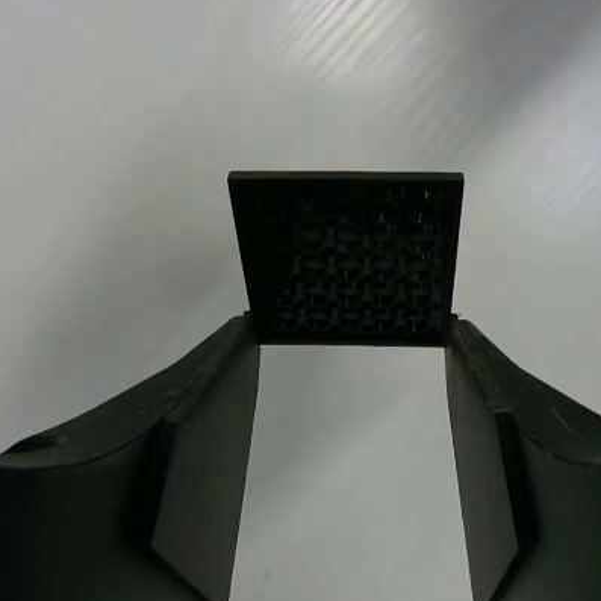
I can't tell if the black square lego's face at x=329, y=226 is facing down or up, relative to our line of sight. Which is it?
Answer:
down
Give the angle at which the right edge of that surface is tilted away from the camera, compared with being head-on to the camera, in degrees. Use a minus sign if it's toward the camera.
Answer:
-7
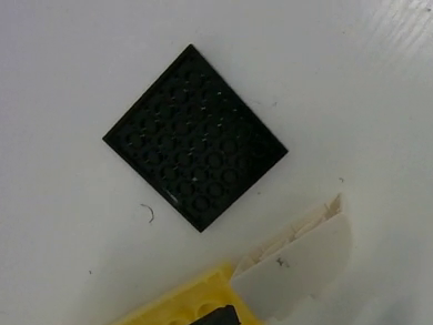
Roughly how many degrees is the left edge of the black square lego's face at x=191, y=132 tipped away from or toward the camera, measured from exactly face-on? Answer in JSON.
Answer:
{"direction": "away", "degrees": 19}
